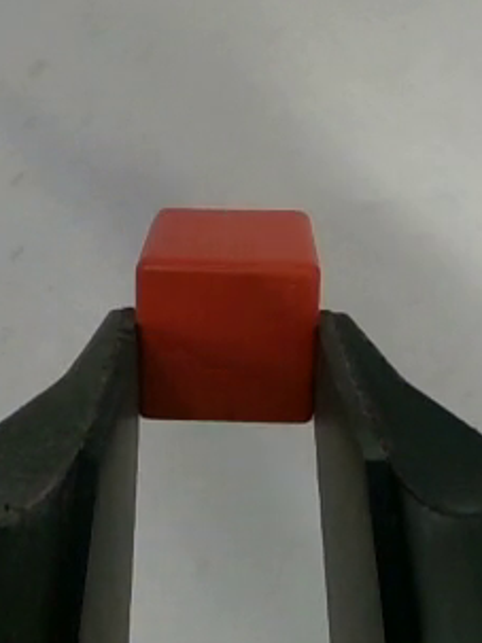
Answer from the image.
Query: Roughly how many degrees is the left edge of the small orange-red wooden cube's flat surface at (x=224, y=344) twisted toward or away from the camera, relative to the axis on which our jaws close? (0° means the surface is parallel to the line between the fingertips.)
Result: 1 degree away from the camera
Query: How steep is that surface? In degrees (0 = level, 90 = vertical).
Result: 13 degrees
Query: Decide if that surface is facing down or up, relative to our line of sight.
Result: down
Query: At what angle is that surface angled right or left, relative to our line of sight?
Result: 3 degrees left
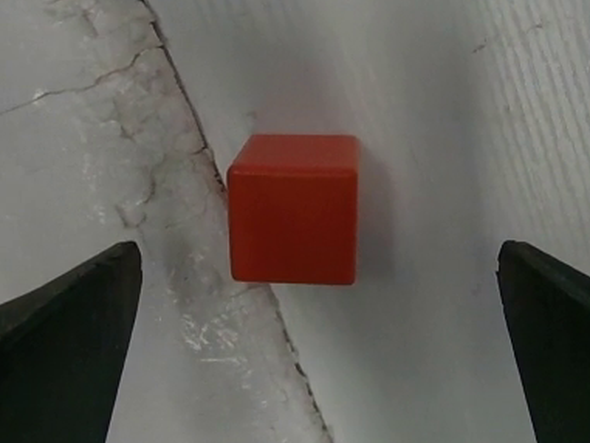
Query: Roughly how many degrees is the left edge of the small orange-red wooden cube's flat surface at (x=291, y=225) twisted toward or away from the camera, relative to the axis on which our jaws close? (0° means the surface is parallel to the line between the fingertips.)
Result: 7 degrees away from the camera
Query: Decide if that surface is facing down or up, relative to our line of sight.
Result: down
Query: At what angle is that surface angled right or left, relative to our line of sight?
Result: 11 degrees left
